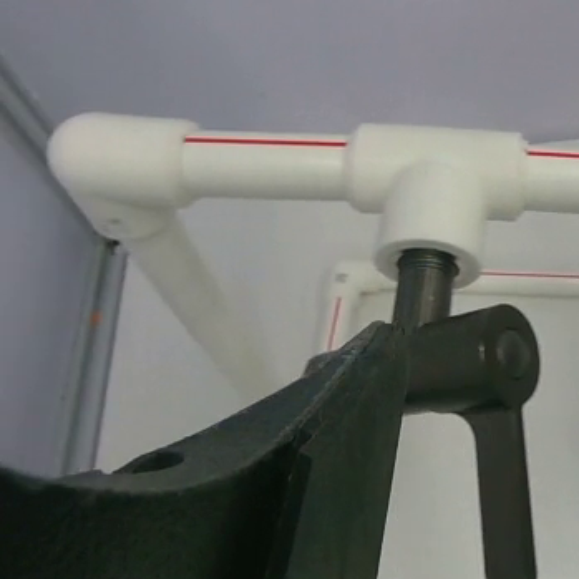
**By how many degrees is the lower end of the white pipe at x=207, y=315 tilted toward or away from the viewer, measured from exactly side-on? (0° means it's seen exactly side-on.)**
57 degrees away from the viewer

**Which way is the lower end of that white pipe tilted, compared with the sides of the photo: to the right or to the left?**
To the right

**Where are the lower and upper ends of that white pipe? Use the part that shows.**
x=263, y=396 and x=148, y=230

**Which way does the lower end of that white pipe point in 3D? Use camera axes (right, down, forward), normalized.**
[0.22, 0.51, 0.83]

